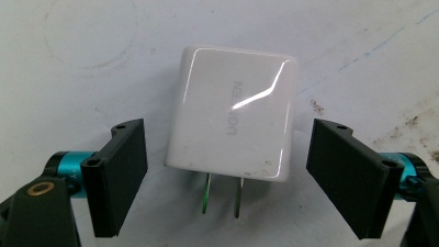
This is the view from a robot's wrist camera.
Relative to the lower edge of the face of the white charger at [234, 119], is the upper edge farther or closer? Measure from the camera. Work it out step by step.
Normal (right, down, forward): (0.03, -0.22, -0.97)
Result: Farther
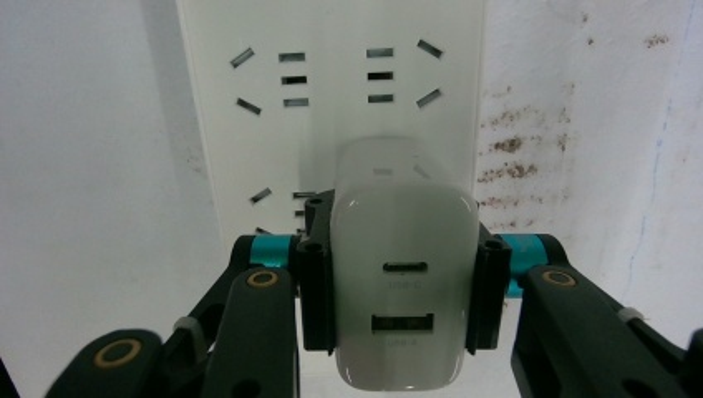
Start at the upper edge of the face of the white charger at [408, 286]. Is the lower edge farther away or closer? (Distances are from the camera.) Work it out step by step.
Normal (right, down, forward): (-0.01, 0.32, -0.95)
Result: Farther away
